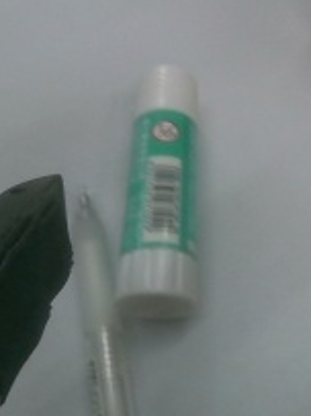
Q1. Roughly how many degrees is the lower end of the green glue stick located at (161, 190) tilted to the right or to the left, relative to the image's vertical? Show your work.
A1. Ends: lower (156, 318); upper (166, 66)
Result: to the left by 2°

